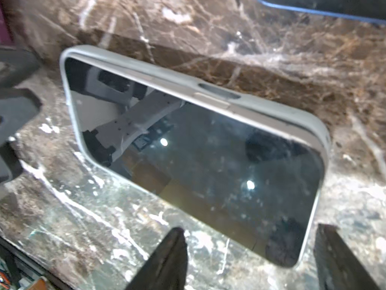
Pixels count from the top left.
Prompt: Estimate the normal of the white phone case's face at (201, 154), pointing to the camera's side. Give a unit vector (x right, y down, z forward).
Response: [-0.57, 0.50, -0.65]

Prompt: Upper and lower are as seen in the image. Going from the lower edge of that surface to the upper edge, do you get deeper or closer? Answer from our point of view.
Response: closer

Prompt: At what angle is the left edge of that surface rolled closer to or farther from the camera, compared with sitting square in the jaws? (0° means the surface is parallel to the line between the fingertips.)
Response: 24 deg farther from the camera

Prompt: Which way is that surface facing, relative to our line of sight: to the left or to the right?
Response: to the left

